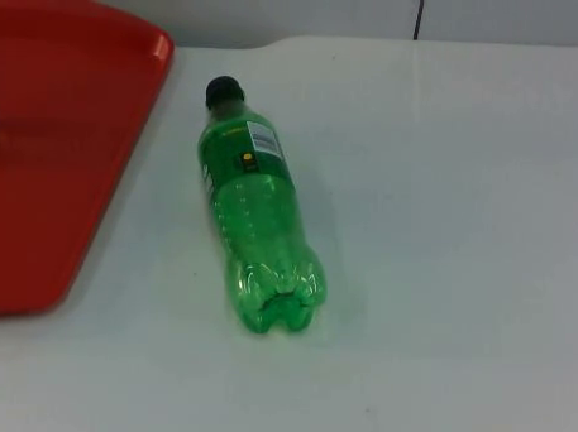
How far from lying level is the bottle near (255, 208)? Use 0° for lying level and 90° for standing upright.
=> 6 deg
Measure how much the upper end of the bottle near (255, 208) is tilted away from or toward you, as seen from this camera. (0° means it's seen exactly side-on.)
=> 42 deg away
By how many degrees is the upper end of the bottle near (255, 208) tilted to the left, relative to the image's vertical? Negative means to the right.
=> 15
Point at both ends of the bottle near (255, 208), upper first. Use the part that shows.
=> (220, 77) and (288, 333)
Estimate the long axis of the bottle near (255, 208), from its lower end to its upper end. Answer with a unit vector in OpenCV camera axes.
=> x=-0.23, y=-0.74, z=0.63
